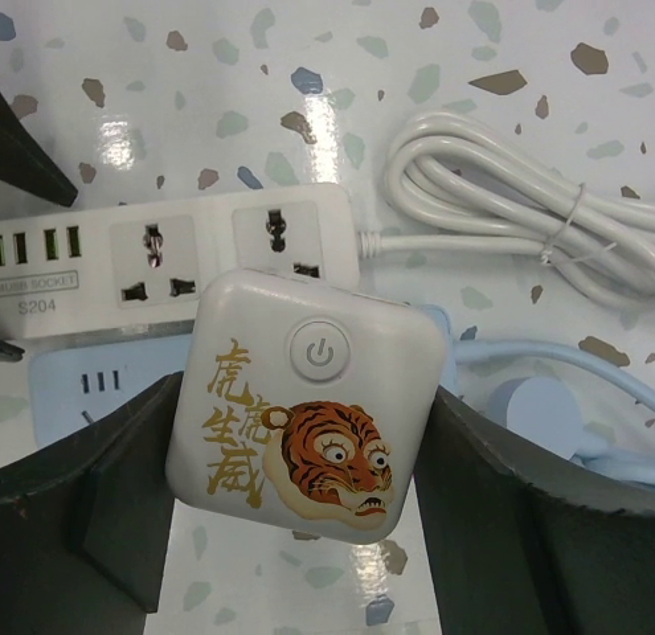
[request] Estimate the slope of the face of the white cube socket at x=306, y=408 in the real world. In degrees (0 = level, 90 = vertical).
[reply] 9°.
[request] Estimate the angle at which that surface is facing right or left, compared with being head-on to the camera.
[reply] 0°.
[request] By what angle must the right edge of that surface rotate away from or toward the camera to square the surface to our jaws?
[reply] Turn it away from the camera by 1°.
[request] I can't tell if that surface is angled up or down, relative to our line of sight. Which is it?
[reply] Down.
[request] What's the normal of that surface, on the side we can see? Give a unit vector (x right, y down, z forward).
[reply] x=0.03, y=0.11, z=-0.99
